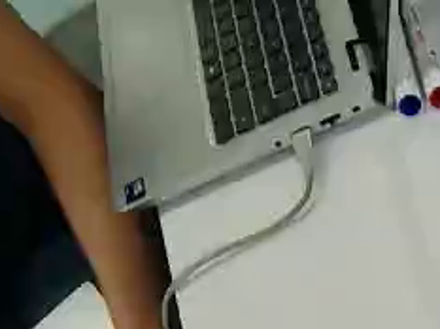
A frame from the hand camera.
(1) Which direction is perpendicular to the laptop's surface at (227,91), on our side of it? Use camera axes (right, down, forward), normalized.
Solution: x=-0.57, y=-0.58, z=-0.58
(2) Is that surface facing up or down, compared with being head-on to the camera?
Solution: Up.
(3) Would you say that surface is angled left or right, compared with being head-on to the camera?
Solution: Left.
